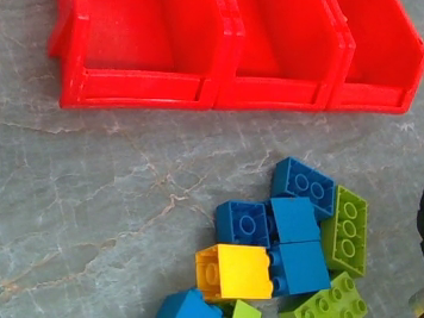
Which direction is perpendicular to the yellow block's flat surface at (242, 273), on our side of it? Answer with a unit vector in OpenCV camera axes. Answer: x=0.50, y=-0.33, z=-0.80
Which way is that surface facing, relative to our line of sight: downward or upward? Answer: upward
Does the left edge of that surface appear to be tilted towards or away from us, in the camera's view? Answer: towards us
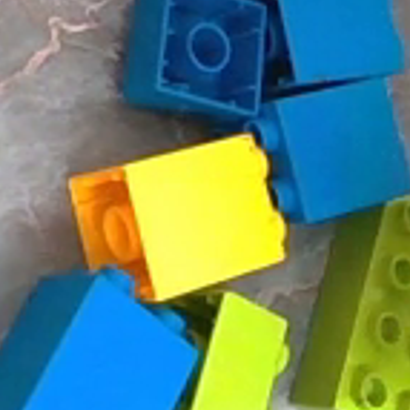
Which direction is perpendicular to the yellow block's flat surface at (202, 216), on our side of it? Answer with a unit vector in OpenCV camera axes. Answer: x=0.52, y=-0.11, z=-0.85
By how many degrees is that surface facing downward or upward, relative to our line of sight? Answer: upward by 7°
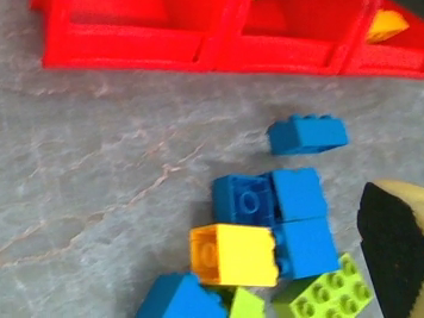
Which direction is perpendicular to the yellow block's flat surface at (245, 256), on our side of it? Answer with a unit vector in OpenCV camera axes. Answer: x=0.55, y=-0.24, z=-0.80
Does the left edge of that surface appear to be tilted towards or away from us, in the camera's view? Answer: towards us
